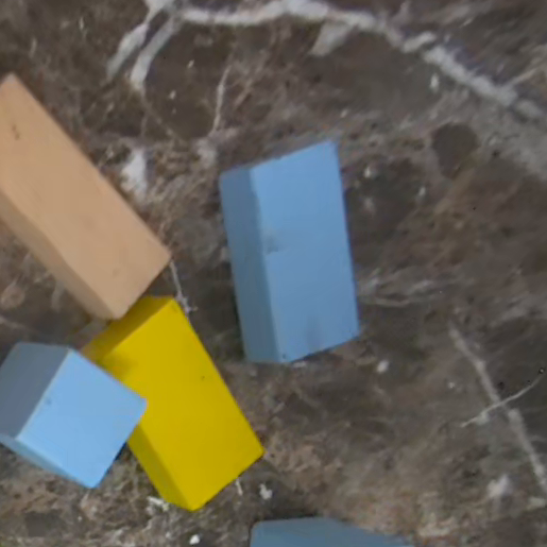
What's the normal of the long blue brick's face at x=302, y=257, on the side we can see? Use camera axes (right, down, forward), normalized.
(0.69, 0.03, -0.73)

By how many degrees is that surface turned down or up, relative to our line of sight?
1° down

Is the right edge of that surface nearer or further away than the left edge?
Further away

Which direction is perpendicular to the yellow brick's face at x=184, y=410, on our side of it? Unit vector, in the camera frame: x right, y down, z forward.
(0.69, 0.03, -0.72)

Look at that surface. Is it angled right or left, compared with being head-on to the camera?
Right

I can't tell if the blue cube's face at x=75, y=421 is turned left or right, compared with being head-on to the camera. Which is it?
Right

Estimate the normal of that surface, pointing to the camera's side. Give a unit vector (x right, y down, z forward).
(0.69, 0.04, -0.72)

